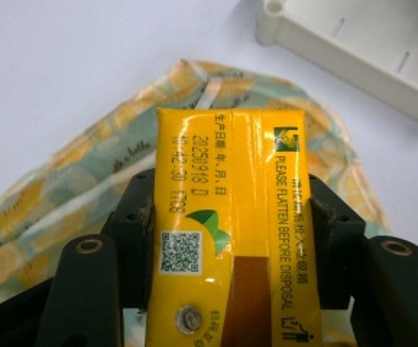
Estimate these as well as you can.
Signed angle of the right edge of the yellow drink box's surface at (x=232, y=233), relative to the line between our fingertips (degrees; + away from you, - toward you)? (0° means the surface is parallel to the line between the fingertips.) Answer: 1
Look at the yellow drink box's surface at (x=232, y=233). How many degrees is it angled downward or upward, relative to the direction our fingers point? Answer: 35 degrees upward
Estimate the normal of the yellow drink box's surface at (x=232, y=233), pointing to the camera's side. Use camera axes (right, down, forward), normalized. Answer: [0.06, -0.30, -0.95]
